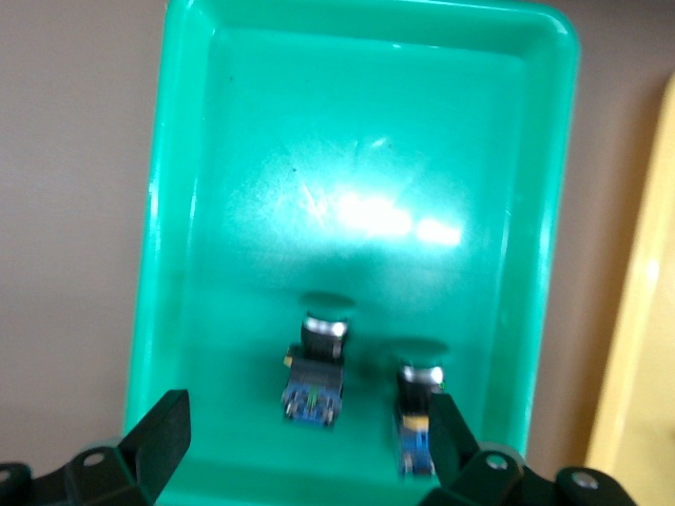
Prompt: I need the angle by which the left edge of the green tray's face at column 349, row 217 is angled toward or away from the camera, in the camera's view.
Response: 1° away.

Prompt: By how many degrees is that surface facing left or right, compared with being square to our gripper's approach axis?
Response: 2° left.

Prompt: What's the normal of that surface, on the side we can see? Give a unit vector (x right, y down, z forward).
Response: [-0.04, 0.03, -1.00]

